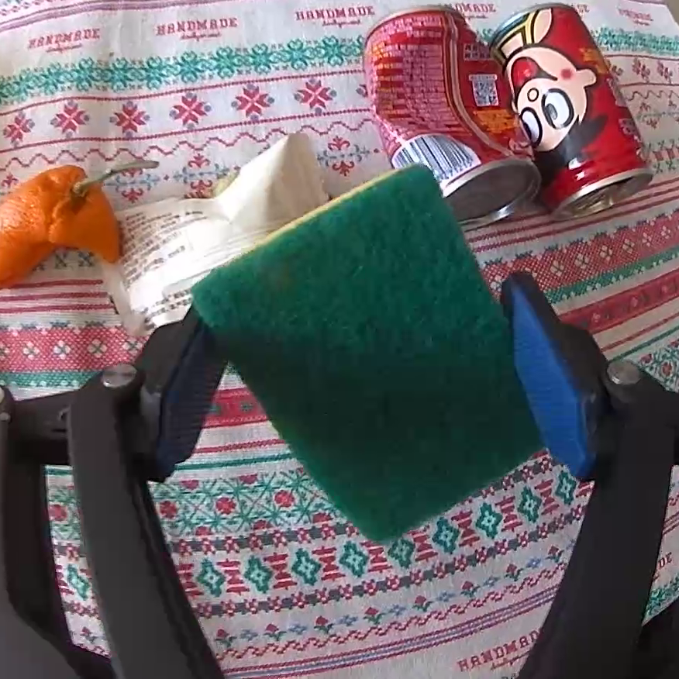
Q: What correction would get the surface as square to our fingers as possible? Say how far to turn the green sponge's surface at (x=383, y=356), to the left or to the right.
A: Turn it 9° left.
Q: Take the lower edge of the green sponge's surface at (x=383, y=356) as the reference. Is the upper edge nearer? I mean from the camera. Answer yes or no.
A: Yes.
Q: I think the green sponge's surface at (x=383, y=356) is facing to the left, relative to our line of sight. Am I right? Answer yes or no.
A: No.
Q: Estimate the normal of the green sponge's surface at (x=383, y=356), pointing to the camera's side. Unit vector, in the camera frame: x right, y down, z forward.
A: [0.09, 0.30, -0.95]
